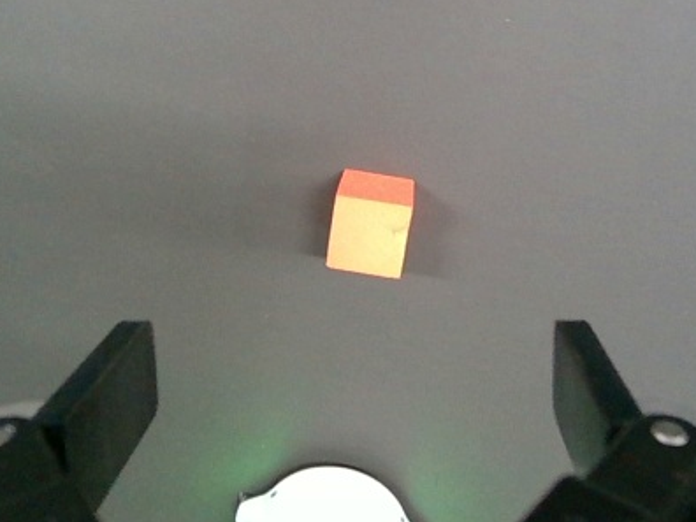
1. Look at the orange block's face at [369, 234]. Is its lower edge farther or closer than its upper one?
farther
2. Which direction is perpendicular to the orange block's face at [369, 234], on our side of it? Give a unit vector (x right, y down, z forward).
[-0.07, 0.44, -0.89]
